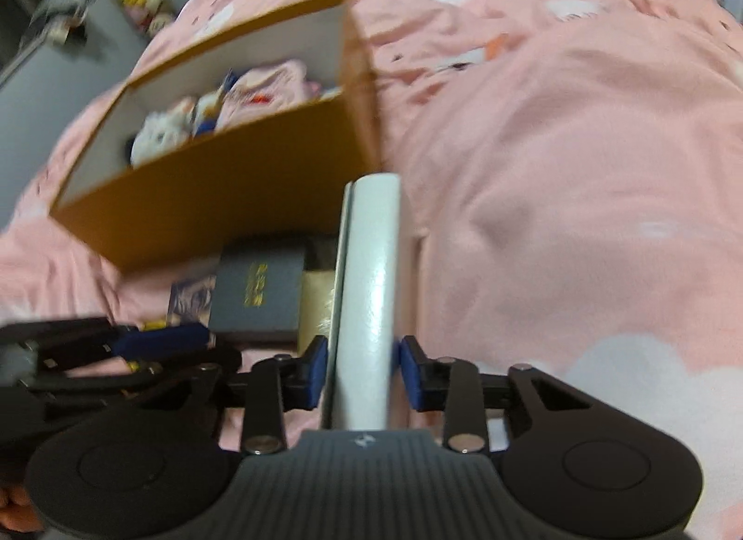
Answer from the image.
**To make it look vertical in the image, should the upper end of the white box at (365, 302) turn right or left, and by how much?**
turn it left by 5 deg

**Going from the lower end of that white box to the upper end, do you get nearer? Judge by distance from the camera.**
nope

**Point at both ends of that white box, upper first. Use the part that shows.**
(377, 172) and (353, 431)

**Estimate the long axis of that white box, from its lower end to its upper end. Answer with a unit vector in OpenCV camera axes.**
x=0.08, y=-0.92, z=0.39

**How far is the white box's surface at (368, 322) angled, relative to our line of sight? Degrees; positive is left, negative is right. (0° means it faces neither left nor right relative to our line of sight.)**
11

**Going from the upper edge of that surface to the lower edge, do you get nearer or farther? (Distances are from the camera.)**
nearer

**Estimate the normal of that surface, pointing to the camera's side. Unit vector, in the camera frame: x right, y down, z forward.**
x=-0.17, y=-0.40, z=-0.90

